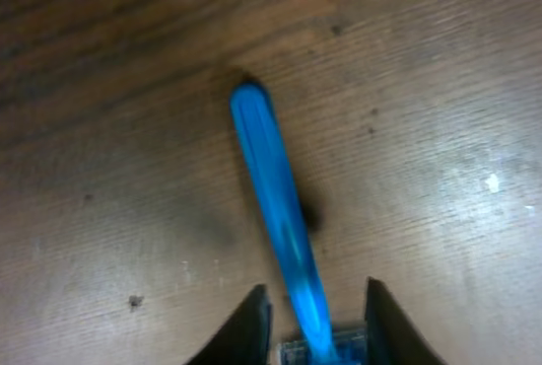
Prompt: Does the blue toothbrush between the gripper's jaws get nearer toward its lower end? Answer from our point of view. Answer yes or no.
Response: No.

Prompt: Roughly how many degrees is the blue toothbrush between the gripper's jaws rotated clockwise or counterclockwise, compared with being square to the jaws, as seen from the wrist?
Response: Counterclockwise by 14°.

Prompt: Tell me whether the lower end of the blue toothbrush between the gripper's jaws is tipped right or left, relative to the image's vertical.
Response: Right.

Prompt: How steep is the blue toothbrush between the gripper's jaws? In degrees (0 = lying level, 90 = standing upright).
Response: 8°.

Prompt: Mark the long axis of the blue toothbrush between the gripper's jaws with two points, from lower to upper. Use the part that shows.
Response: 327,364 and 244,83

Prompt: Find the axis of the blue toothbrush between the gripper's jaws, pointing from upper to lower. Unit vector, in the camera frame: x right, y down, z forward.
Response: [0.27, 0.92, 0.29]

